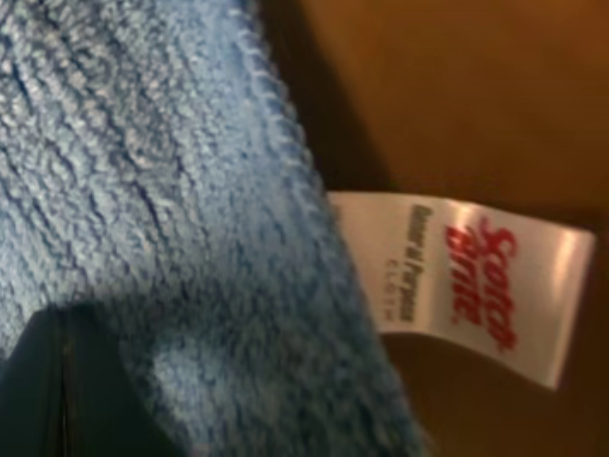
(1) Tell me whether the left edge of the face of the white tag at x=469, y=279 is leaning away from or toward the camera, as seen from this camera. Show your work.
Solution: Normal (right, down, forward): x=0.09, y=0.31, z=-0.95
Result: Toward.
